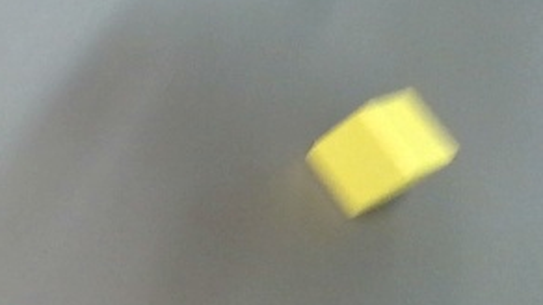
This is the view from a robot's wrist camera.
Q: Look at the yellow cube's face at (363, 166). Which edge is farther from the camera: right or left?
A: the left edge
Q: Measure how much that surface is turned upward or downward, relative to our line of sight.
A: downward by 11 degrees
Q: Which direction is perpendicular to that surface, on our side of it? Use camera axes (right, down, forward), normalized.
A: x=-0.53, y=0.16, z=-0.83
